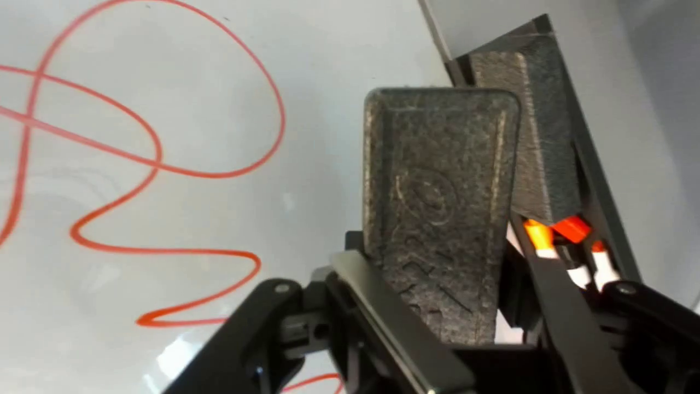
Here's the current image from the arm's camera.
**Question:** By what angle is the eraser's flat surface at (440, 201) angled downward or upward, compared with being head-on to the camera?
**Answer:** 10 degrees down.

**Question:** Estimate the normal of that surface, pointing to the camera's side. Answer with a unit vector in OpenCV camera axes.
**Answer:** x=-0.02, y=0.15, z=-0.99

